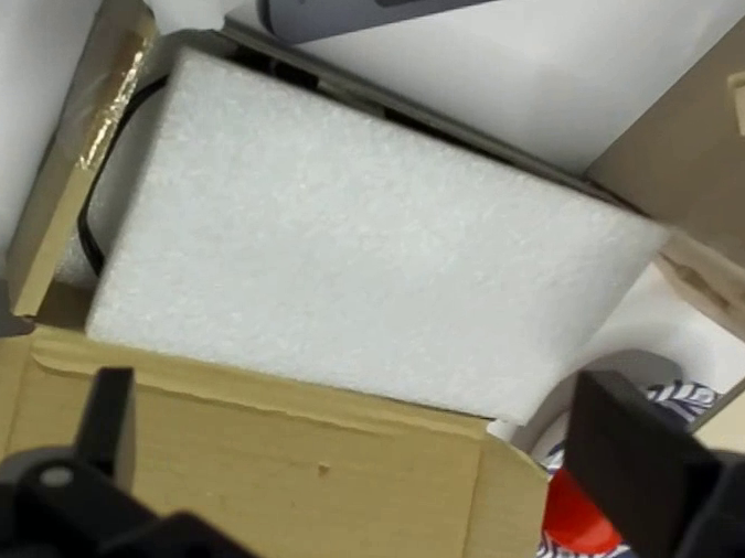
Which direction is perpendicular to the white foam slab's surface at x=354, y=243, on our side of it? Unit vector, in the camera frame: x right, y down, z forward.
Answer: (0.40, 0.47, -0.78)
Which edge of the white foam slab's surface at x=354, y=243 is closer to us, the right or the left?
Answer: the left edge
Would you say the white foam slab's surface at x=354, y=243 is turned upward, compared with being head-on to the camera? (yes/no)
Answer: no
